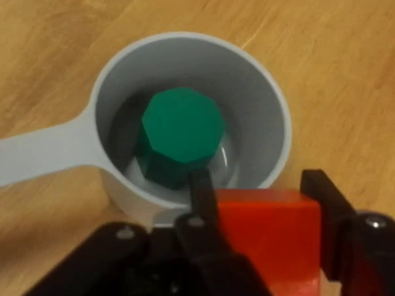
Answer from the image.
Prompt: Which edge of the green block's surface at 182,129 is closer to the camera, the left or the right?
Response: left

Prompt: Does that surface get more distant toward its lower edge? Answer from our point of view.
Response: no

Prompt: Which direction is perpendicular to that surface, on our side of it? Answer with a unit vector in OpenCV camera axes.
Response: (0.19, -0.35, -0.92)

